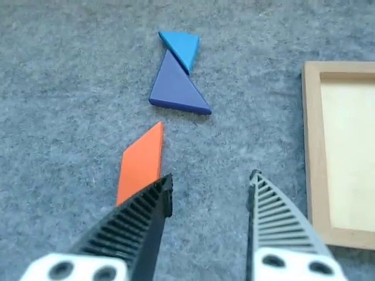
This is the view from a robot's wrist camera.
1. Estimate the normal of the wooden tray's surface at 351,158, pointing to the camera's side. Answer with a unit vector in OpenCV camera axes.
x=-0.15, y=-0.38, z=-0.91
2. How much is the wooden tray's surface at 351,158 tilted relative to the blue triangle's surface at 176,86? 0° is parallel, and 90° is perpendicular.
0 deg
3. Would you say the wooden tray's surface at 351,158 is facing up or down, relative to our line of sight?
Up
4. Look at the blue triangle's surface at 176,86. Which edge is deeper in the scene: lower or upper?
Upper
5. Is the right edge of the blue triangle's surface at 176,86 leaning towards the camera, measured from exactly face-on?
Yes
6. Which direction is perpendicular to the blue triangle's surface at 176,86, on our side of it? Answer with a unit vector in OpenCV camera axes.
x=-0.15, y=-0.38, z=-0.91
